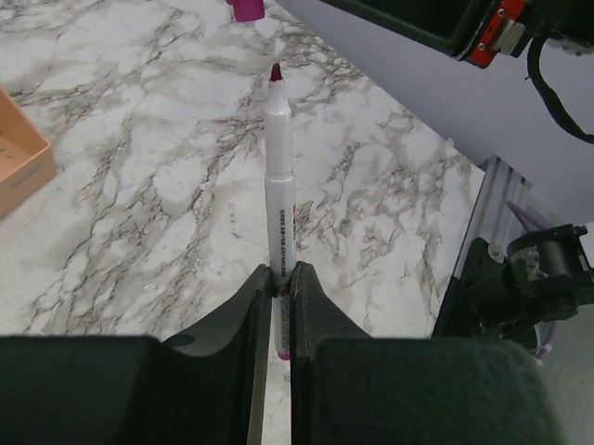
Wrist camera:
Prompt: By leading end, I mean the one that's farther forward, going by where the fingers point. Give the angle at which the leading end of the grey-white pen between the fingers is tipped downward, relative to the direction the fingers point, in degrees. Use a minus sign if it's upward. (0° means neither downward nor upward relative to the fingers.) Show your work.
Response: Ends: upper [277, 63]; lower [283, 360]
Axis, lower to upper (right, down, forward): x=0.01, y=-0.85, z=-0.52
Fingers: x=0.00, y=-0.76, z=0.65
Result: -72

